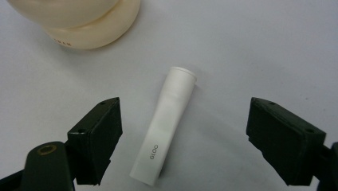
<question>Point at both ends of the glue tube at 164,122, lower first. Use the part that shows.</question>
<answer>141,181 and 184,68</answer>
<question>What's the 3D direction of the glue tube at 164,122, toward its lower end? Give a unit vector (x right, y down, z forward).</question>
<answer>[-0.35, 0.93, -0.10]</answer>
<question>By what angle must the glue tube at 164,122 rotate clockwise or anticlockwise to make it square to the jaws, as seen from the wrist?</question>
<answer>turn it 22° anticlockwise</answer>
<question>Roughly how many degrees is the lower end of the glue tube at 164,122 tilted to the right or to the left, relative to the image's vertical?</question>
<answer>21° left</answer>
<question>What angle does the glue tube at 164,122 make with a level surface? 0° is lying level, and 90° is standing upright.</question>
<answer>7°</answer>
